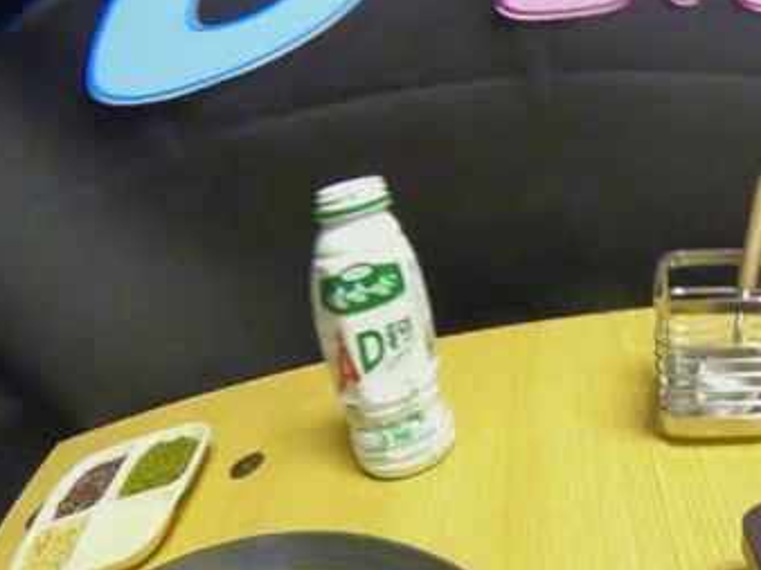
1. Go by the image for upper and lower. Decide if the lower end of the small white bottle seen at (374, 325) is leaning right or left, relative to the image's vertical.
right
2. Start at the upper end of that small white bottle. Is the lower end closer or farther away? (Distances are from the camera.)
farther away
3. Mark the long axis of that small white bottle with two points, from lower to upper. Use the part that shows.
(418, 470) and (346, 180)
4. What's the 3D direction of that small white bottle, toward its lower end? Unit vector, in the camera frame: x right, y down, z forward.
x=0.25, y=0.95, z=0.17
